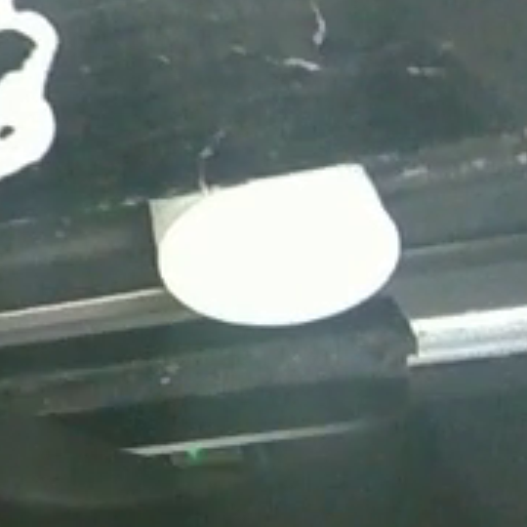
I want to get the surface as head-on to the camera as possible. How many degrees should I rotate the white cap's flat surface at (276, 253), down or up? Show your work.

Normal (right, down, forward): [0.25, 0.70, -0.67]
Result: turn it 46° up

